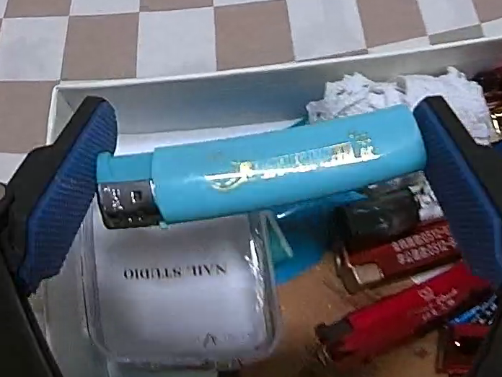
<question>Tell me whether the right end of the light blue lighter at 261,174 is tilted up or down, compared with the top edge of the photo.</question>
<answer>up</answer>
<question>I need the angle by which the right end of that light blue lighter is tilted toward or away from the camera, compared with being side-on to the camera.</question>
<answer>away by 4 deg</answer>
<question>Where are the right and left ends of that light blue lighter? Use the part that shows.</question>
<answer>422,135 and 97,196</answer>
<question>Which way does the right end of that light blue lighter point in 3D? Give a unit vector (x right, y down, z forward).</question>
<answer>[0.98, -0.19, 0.03]</answer>
